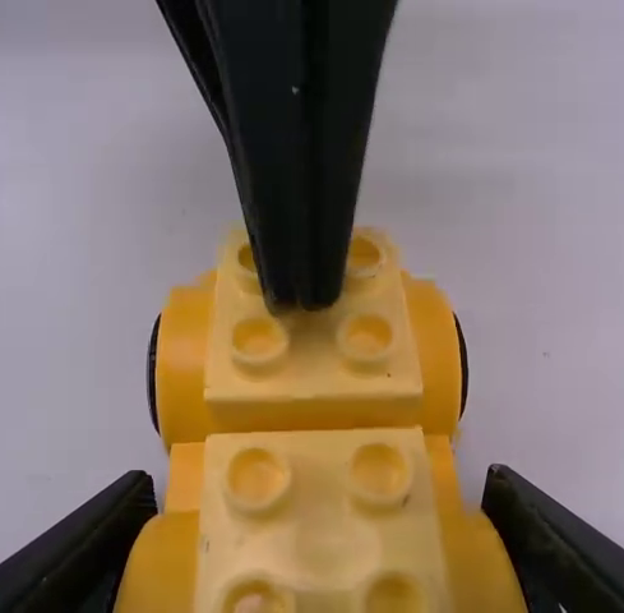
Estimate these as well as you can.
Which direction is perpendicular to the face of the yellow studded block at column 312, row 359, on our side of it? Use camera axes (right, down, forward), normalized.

x=0.08, y=-0.42, z=-0.90

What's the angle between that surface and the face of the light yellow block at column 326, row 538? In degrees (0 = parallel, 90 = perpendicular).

14 degrees

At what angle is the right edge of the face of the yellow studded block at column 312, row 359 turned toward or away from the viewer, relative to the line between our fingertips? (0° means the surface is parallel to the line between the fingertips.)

6 degrees away from the viewer

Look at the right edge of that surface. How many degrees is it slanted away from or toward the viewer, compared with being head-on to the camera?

5 degrees away from the viewer

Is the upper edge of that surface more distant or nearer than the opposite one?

More distant

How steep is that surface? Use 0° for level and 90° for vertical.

12 degrees

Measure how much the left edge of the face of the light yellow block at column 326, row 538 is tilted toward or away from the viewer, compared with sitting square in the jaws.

3 degrees toward the viewer

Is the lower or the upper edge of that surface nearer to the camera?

The lower edge

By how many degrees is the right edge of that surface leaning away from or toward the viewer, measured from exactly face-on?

3 degrees away from the viewer

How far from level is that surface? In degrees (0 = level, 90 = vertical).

3 degrees

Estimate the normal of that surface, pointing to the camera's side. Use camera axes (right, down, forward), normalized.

x=0.03, y=-0.63, z=-0.78

